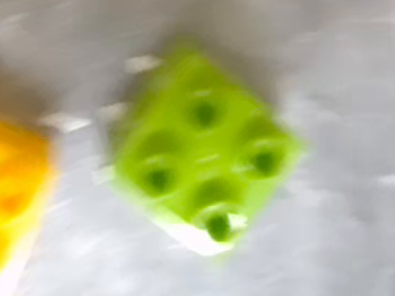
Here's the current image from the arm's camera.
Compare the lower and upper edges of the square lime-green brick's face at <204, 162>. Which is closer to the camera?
The upper edge.
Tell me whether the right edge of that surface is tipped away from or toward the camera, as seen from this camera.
Away from the camera.
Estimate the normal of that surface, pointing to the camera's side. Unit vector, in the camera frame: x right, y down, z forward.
[0.15, 0.25, -0.96]
